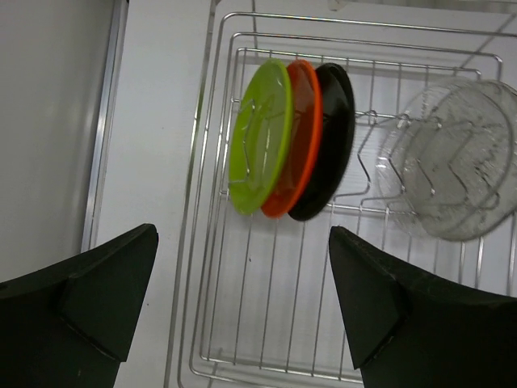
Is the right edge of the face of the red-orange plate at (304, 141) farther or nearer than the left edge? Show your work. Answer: Normal (right, down, forward): x=-0.92, y=-0.12, z=-0.38
Result: Nearer
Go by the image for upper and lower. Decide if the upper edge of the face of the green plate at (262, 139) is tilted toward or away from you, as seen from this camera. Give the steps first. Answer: Normal (right, down, forward): x=-0.91, y=-0.15, z=-0.40
Result: Away from me
